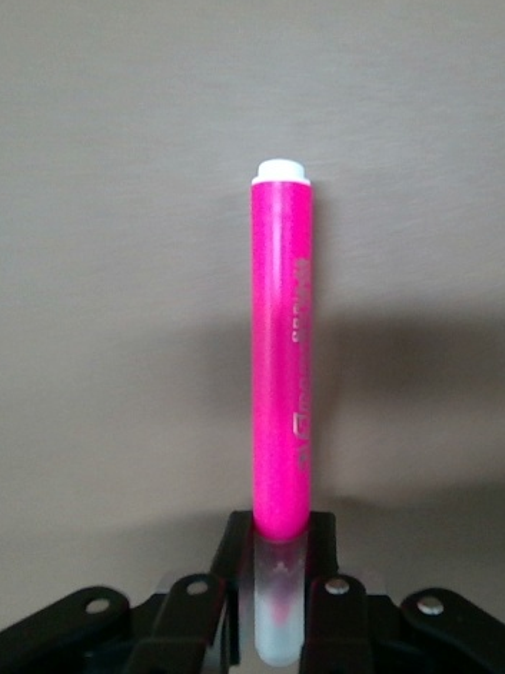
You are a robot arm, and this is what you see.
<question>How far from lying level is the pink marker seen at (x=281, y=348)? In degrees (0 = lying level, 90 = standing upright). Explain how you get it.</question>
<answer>Ends: upper (x=281, y=159); lower (x=282, y=540)
Axis, lower to upper (right, down, forward): (-0.01, -0.99, -0.15)
Up: (-0.21, 0.16, -0.96)
Result: 1°</answer>
